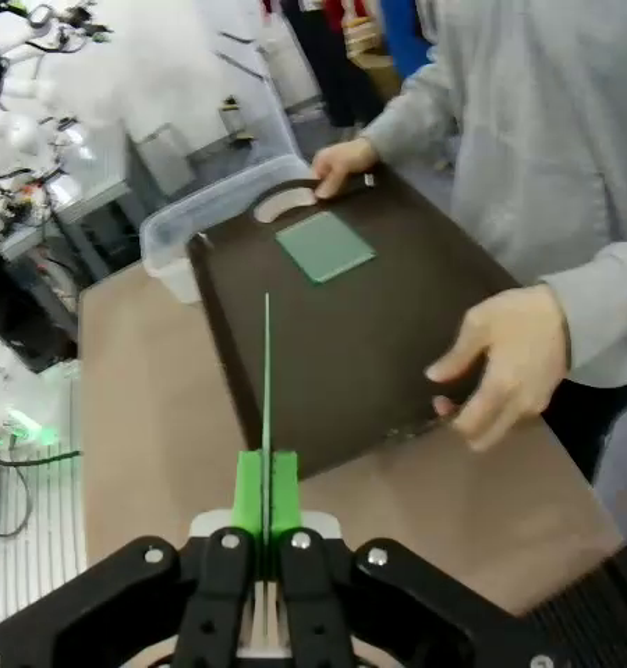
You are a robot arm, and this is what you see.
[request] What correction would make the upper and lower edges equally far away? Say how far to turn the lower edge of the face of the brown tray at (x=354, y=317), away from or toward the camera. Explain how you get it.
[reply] Normal (right, down, forward): (-0.25, -0.63, -0.74)
Result: turn it 41 degrees away from the camera
